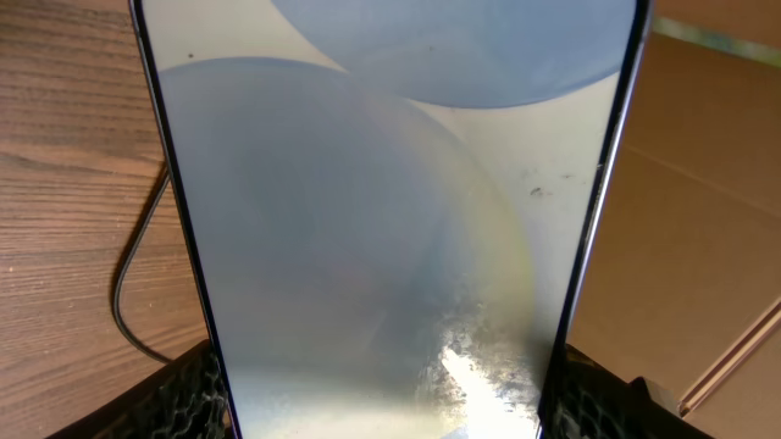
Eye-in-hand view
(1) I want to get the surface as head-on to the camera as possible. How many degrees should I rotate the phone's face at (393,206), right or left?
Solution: Turn it right by 3 degrees.
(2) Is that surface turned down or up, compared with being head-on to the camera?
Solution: Down.
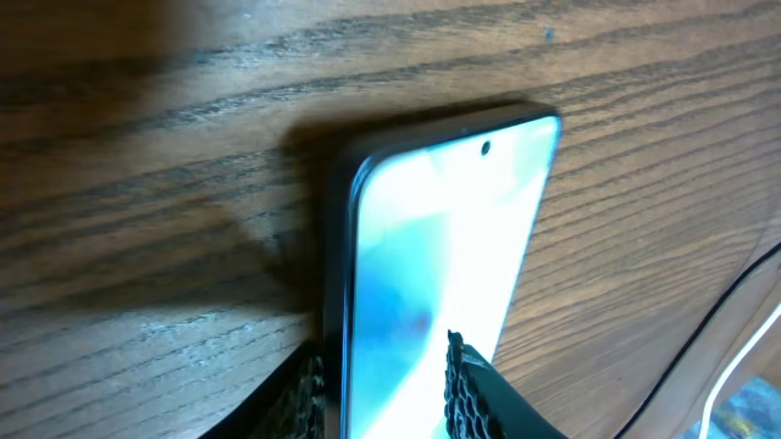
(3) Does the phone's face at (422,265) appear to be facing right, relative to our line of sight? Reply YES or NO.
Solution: YES
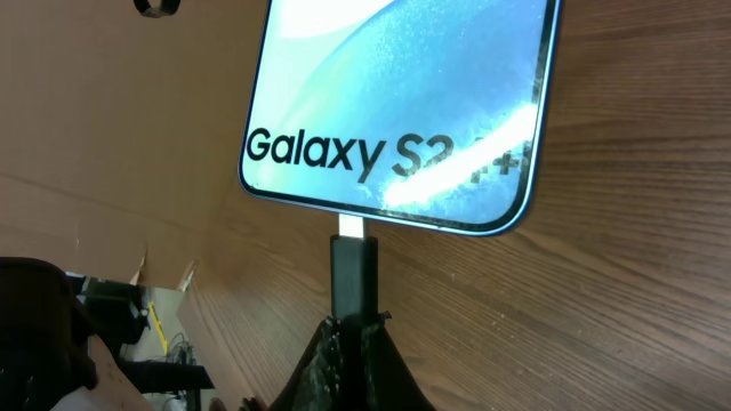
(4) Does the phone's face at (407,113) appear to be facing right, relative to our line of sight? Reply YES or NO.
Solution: NO
